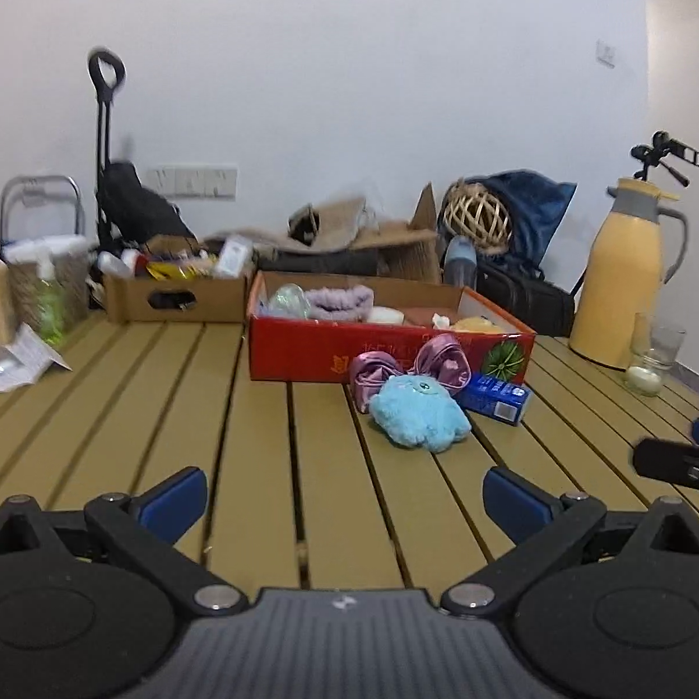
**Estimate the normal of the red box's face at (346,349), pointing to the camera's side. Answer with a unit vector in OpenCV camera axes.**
x=0.13, y=0.44, z=-0.89

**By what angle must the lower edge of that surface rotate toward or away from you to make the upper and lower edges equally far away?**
turn it 26 degrees toward me

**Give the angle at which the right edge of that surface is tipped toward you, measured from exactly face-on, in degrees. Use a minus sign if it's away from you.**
-8

